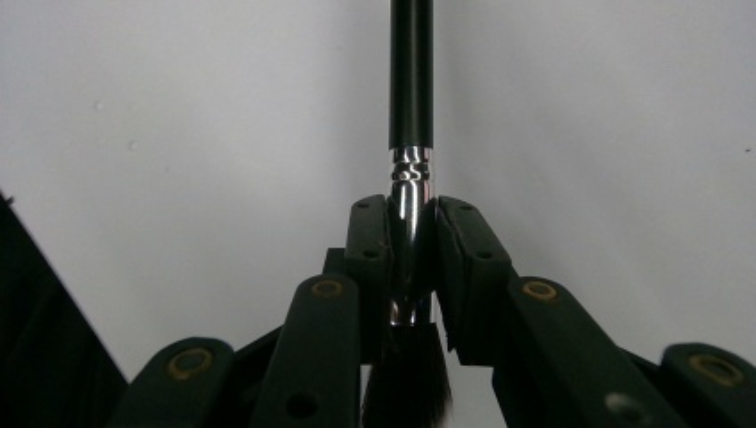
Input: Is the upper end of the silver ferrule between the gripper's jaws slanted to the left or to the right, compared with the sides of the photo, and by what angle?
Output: 1° right
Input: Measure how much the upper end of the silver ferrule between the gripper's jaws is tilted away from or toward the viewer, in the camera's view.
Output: 1° away
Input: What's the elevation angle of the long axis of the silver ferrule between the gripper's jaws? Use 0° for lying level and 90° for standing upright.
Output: 4°
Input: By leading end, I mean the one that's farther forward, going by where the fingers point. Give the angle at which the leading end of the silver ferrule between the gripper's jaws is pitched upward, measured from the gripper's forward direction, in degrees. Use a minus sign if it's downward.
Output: 68
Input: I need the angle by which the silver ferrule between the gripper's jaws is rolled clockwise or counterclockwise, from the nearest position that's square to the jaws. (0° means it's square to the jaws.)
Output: 1° CW
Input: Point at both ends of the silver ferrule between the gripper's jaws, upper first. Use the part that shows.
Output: x=411, y=147 and x=409, y=325
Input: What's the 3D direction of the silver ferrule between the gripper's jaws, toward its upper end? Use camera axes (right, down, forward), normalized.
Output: x=0.02, y=-1.00, z=0.07
